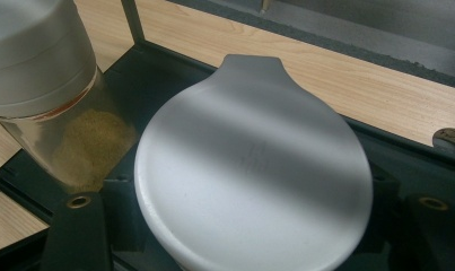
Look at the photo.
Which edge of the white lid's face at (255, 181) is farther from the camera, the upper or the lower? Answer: upper
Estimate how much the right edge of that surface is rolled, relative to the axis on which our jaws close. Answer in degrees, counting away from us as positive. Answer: -1
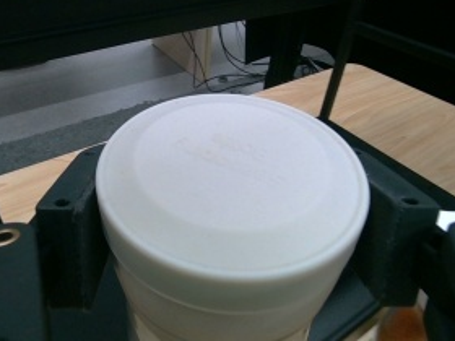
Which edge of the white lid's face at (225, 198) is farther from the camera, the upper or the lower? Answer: upper
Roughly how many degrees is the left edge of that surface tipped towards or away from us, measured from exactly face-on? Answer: towards by 6 degrees
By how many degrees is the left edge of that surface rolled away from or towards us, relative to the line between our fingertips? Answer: 0 degrees
